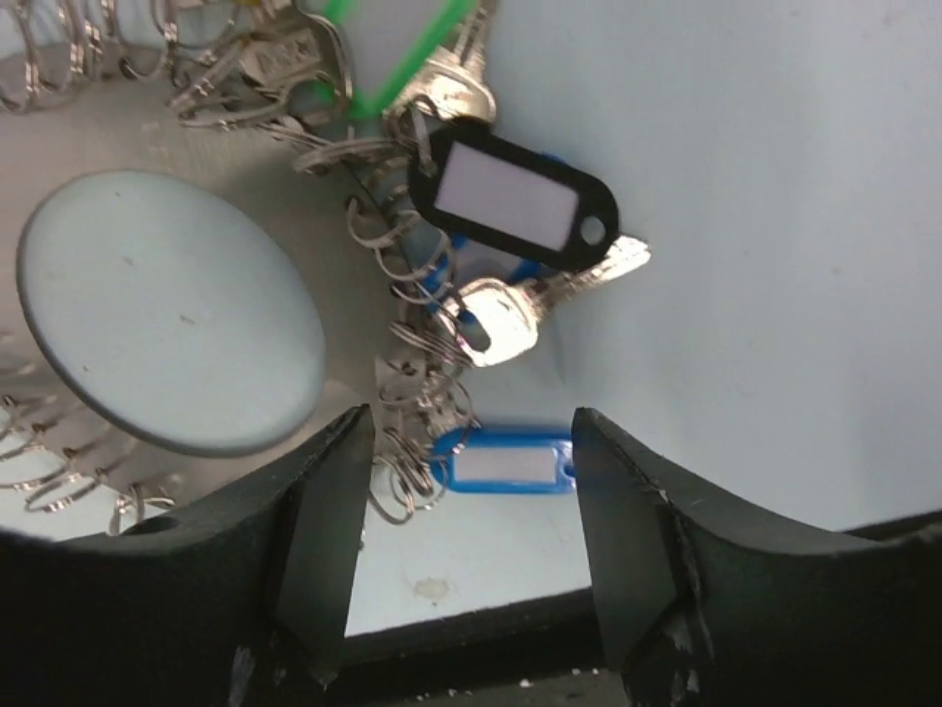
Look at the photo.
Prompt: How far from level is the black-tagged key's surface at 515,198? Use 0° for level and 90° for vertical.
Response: 5°.

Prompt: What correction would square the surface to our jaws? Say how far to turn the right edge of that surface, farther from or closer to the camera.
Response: Turn it farther from the camera by 1°.

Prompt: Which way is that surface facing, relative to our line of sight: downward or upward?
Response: Down.

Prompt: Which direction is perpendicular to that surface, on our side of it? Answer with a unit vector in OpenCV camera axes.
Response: x=-0.04, y=0.39, z=-0.92

